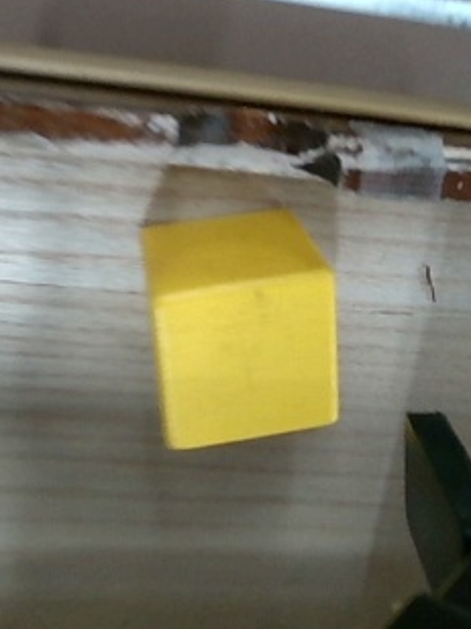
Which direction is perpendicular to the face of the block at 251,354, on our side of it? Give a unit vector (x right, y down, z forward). (0.15, 0.49, -0.86)
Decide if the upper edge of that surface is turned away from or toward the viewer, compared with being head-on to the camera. Toward.
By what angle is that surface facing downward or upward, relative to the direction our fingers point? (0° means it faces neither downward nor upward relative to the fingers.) 11 degrees down.
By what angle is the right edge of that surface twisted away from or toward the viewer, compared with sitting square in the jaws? 7 degrees away.
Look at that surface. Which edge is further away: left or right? Right.
